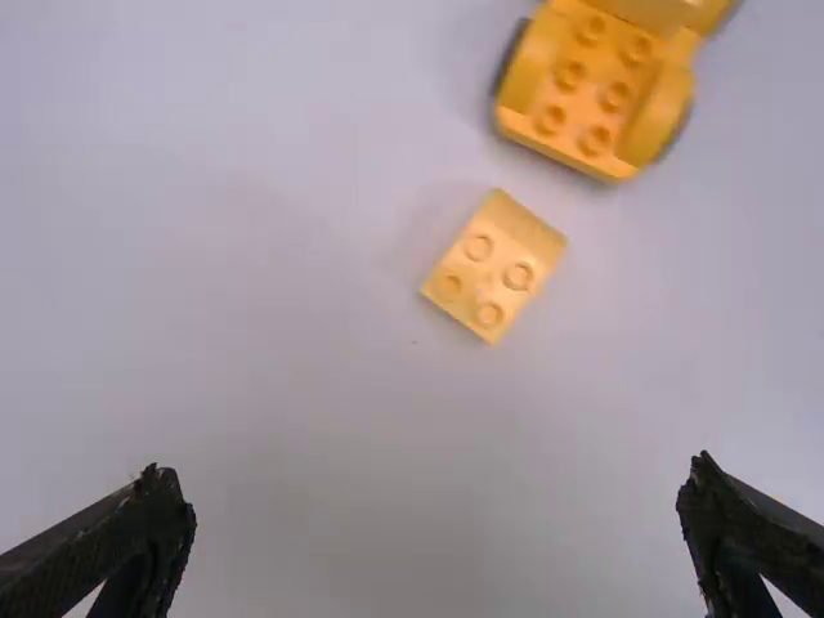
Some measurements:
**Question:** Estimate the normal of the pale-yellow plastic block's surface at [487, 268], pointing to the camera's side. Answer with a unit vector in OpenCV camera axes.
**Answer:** x=-0.07, y=0.00, z=-1.00

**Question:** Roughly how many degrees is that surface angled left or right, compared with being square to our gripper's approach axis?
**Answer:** 3 degrees left

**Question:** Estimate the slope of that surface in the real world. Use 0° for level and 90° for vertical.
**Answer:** 2 degrees

